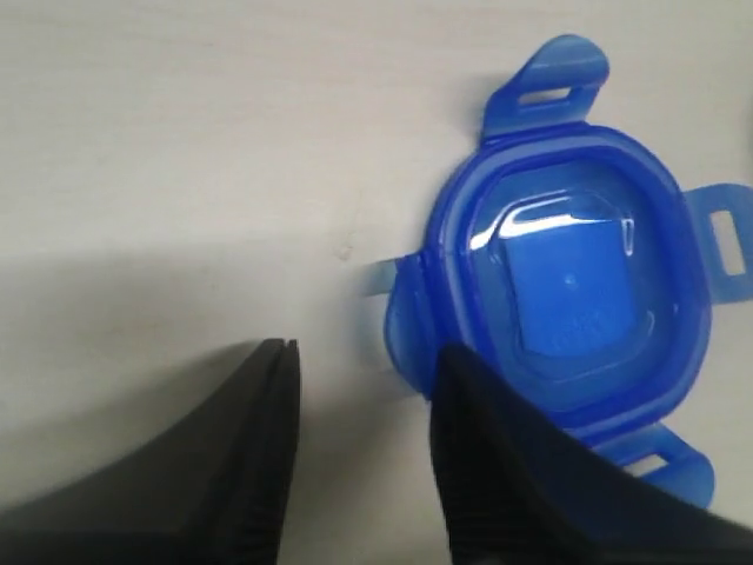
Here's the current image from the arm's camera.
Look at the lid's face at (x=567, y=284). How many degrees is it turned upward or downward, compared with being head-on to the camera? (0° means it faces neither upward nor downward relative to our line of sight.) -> 3 degrees upward
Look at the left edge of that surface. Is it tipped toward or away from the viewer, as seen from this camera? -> toward the viewer
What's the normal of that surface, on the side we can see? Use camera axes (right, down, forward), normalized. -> [0.31, -0.04, -0.95]
